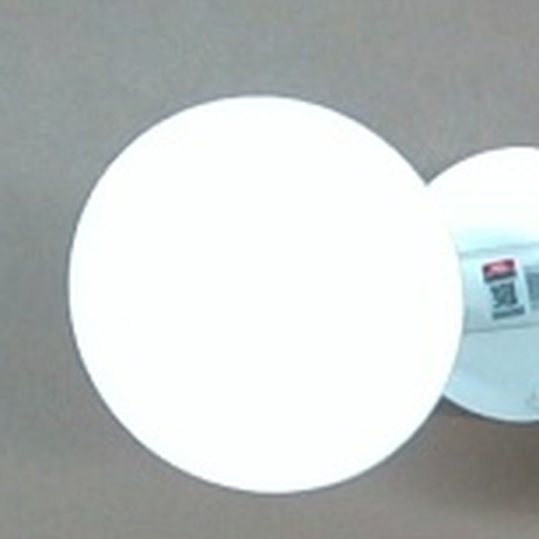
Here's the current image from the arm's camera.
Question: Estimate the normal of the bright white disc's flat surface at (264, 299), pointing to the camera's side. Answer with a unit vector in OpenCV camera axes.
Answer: [-0.16, -0.02, -0.99]

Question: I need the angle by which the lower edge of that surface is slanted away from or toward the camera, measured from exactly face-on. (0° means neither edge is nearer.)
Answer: 0 degrees

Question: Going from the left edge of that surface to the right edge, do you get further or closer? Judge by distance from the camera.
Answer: closer

